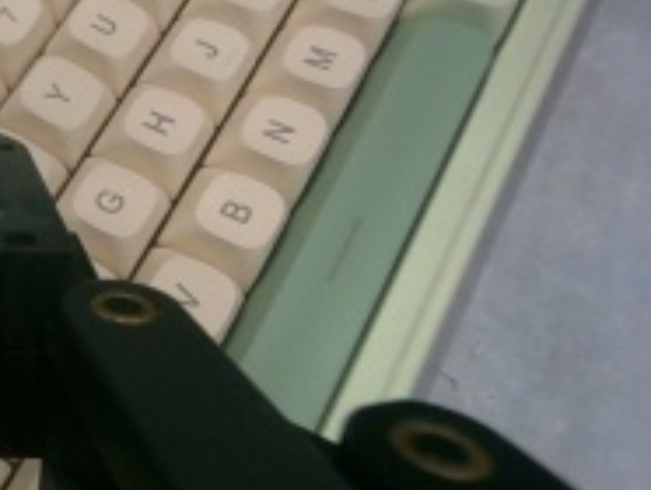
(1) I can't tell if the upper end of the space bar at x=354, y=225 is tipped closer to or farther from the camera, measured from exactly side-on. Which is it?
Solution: farther from the camera
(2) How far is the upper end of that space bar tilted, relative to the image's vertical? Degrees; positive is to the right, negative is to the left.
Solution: 26
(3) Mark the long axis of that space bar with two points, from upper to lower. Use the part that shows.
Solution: x=455, y=22 and x=264, y=406
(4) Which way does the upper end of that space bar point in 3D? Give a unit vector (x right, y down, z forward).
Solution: [0.35, -0.77, 0.53]
